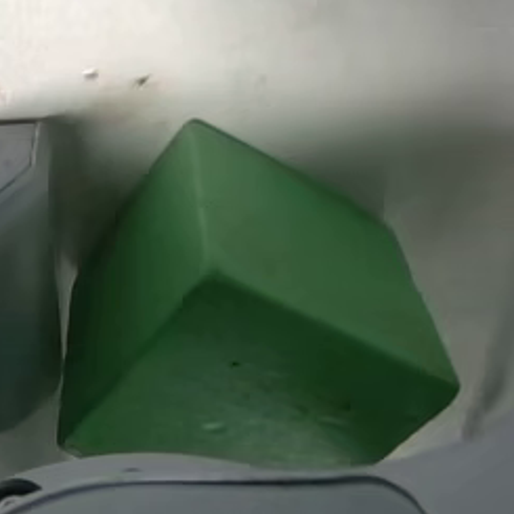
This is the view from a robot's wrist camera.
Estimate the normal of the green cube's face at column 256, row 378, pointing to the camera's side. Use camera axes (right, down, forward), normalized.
x=0.07, y=0.56, z=-0.82

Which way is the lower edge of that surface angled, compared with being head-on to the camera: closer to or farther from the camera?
farther

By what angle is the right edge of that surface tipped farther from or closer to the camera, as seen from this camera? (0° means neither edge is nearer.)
4° farther

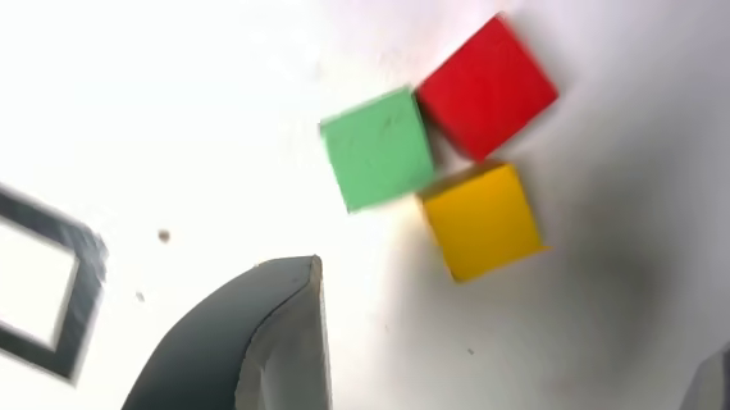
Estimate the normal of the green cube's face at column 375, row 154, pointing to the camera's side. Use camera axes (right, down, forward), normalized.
x=-0.01, y=0.17, z=-0.99

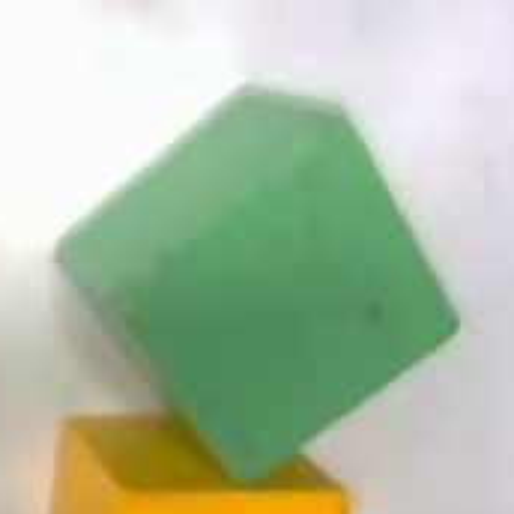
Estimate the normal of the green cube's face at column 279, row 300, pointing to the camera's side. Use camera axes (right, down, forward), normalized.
x=0.31, y=0.20, z=-0.93

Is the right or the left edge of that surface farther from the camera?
right

